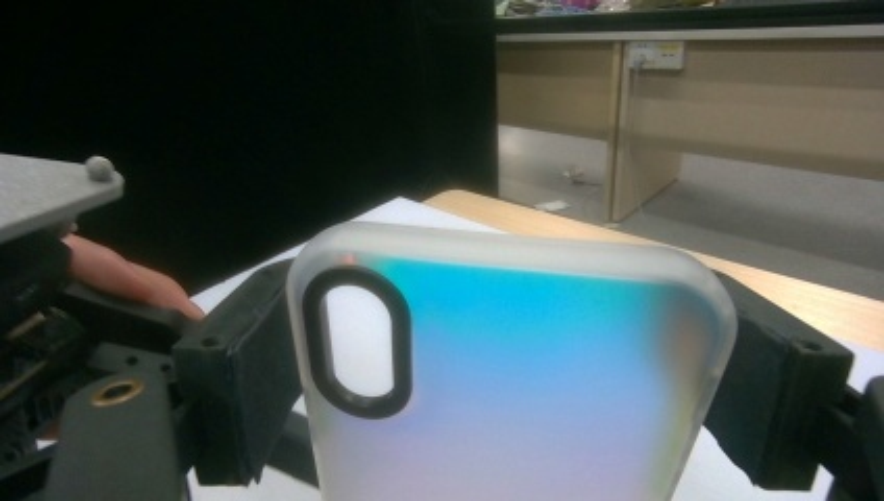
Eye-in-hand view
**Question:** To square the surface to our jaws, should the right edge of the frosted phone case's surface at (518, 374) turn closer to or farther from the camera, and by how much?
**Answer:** turn it farther from the camera by 5 degrees

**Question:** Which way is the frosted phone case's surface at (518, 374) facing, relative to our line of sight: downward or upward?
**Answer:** down

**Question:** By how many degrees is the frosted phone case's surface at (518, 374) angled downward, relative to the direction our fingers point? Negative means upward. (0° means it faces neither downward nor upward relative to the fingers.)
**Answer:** 5

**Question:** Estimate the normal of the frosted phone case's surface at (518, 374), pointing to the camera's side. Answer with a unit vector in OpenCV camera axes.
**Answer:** (-0.09, 0.38, -0.92)

